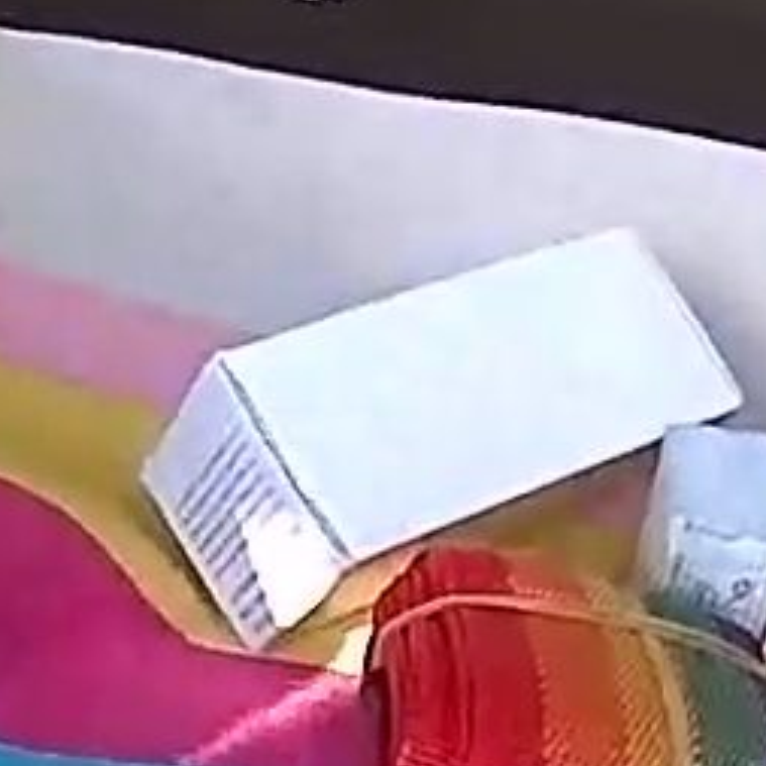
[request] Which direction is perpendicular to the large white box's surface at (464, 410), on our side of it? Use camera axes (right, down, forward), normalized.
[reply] x=0.32, y=-0.50, z=-0.81
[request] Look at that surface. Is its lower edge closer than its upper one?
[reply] Yes
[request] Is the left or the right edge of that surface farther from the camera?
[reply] Right
